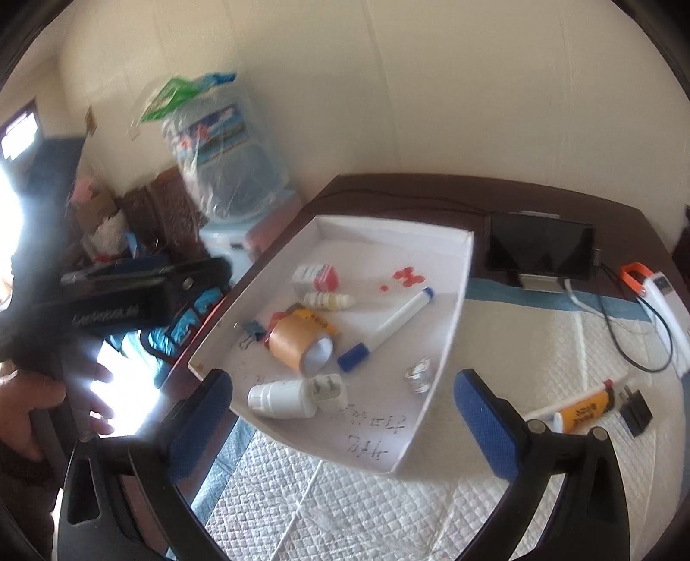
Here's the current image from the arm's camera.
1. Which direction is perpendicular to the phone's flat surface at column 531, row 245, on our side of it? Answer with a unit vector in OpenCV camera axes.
(-0.39, 0.24, -0.89)
